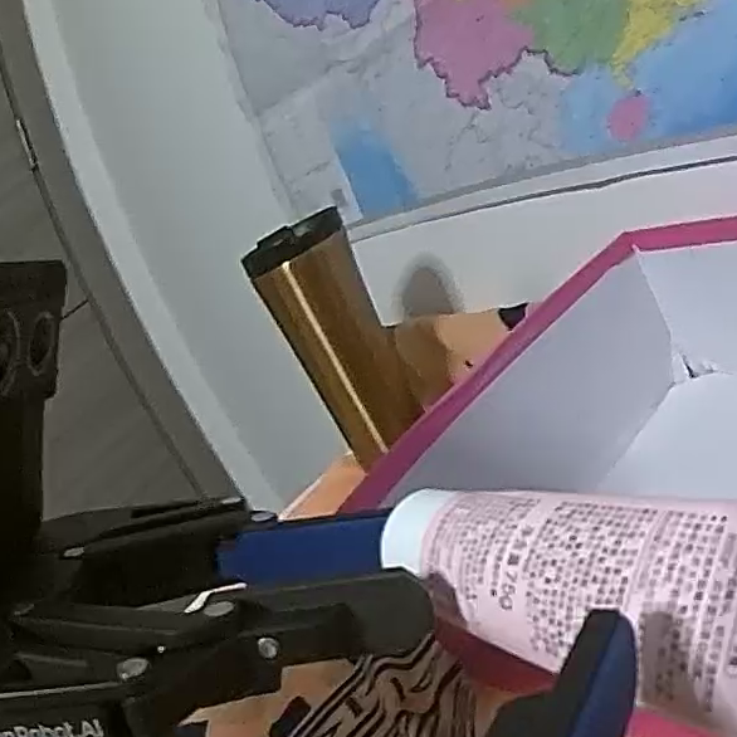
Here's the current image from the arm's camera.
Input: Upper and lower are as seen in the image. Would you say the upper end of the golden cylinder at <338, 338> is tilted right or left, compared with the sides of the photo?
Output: left
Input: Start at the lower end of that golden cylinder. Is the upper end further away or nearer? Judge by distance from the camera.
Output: nearer
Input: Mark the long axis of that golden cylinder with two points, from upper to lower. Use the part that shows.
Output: <286, 225> and <397, 448>
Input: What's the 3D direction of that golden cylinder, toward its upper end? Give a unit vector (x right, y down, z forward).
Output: x=-0.45, y=-0.83, z=-0.34
